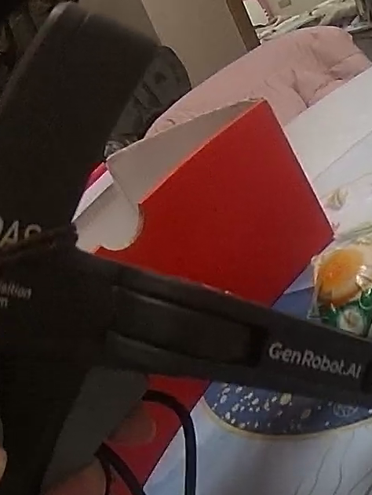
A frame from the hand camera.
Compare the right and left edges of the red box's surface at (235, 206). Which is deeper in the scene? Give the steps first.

Normal (right, down, forward): x=0.44, y=0.02, z=-0.90
Result: right

